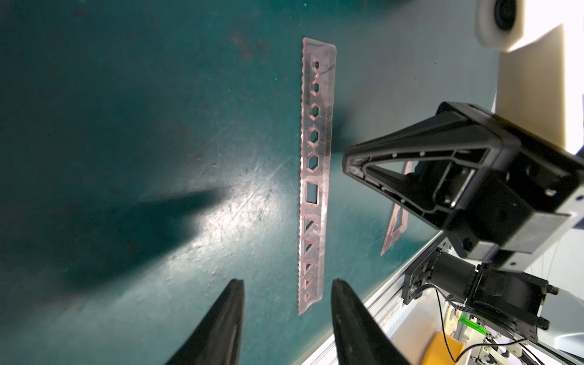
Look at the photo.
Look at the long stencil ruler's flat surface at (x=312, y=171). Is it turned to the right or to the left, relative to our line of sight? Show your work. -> Normal (right, down, forward): (0.62, 0.24, -0.75)
Result: Right.
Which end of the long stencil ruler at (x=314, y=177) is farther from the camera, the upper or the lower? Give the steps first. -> Ends: upper (x=318, y=37); lower (x=309, y=315)
Axis, lower to upper (right, down, forward): (0.00, -0.95, -0.31)
Result: Lower.
